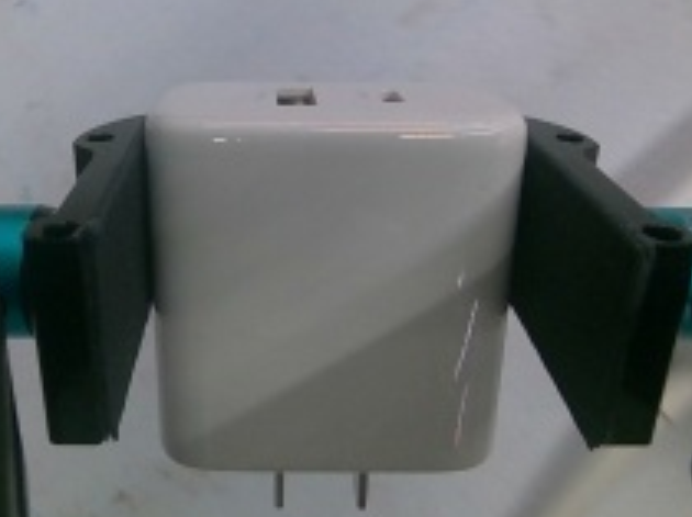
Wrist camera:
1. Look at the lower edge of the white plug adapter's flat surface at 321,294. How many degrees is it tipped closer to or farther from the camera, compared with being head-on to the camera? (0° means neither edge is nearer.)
farther by 26°
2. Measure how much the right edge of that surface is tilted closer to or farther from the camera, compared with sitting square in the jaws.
closer by 1°
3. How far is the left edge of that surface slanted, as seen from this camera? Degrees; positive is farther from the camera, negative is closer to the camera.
-4
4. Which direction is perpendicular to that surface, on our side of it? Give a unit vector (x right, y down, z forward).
[0.09, 0.39, -0.92]
